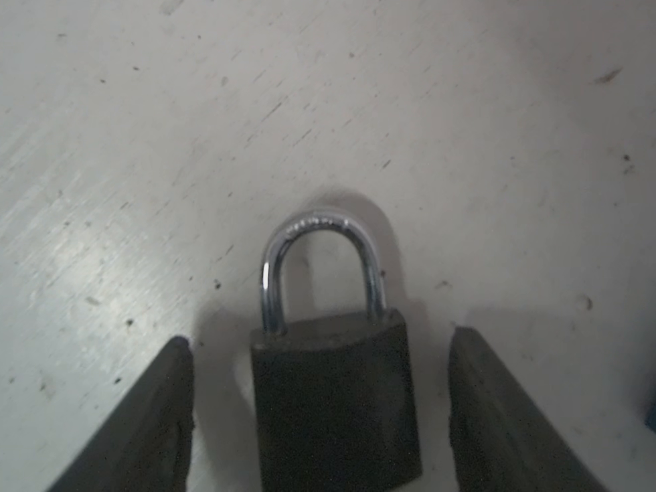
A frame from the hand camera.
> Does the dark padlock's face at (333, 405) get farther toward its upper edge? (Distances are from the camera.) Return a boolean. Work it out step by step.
Normal (right, down, forward): x=0.02, y=0.20, z=-0.98
Result: False
